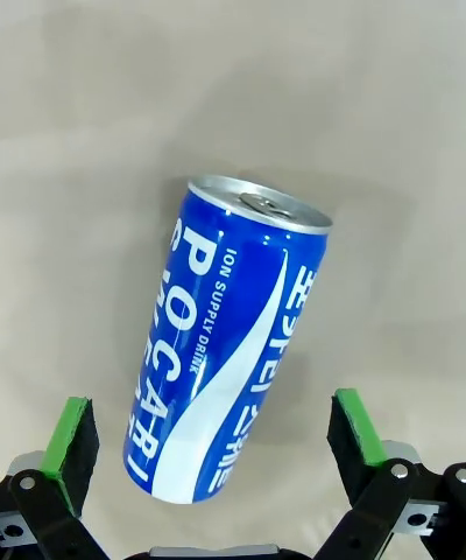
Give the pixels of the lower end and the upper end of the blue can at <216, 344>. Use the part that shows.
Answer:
<168, 501> and <262, 186>
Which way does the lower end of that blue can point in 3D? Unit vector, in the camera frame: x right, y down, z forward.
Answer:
x=-0.26, y=0.89, z=0.37
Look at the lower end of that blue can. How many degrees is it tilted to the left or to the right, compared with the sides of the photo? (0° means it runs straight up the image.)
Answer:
To the left by 17°
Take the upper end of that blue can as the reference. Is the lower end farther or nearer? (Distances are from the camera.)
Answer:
Farther
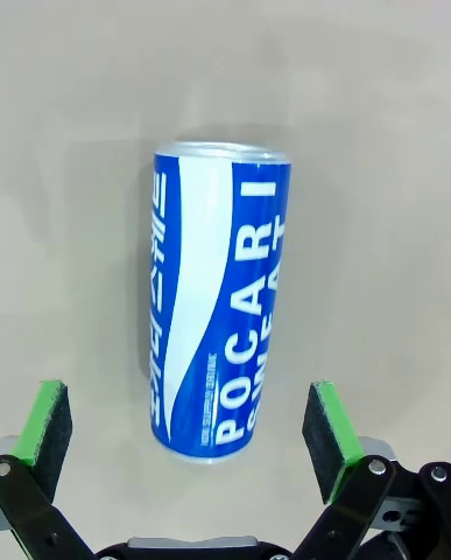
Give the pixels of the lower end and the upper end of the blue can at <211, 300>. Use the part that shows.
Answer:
<200, 459> and <220, 142>
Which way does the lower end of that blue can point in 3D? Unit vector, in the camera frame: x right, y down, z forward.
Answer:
x=-0.07, y=0.93, z=0.35
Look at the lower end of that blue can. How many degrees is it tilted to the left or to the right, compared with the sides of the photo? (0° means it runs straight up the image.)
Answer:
To the left by 4°
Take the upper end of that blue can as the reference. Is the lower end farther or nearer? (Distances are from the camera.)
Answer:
Farther
